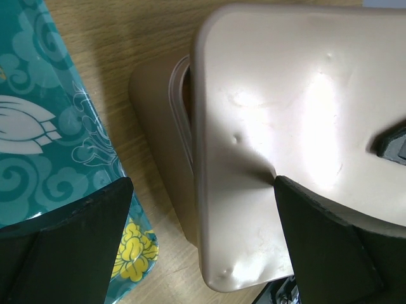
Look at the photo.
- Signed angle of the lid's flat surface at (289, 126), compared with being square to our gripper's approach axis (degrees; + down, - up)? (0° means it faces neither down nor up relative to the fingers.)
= -31
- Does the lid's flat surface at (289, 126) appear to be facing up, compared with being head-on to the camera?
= no
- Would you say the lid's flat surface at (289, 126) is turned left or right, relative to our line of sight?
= right
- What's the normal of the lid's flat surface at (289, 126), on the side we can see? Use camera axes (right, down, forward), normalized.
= (0.30, 0.31, -0.90)
